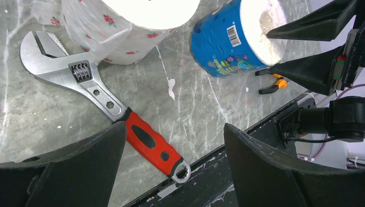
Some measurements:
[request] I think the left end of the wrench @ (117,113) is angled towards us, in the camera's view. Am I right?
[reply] Yep.
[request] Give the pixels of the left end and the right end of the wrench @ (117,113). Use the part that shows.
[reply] (28,32) and (188,178)
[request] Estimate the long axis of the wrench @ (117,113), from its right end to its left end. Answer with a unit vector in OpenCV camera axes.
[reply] [-0.64, -0.70, -0.32]
